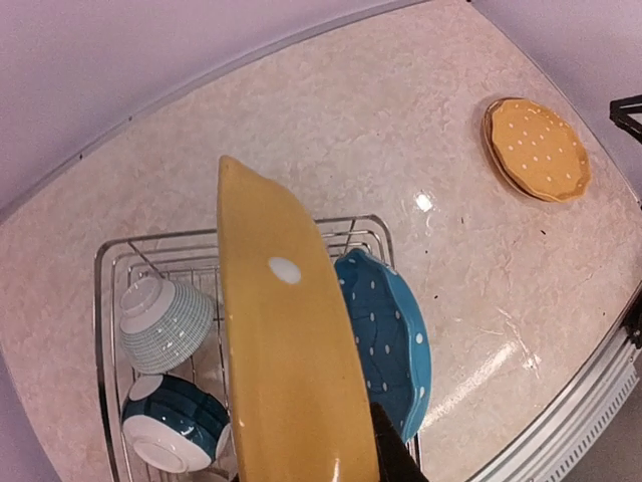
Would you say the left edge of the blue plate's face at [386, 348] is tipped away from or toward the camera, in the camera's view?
away

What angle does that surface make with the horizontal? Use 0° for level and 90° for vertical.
69 deg

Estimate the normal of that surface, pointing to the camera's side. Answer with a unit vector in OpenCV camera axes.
x=-0.91, y=-0.05, z=-0.42

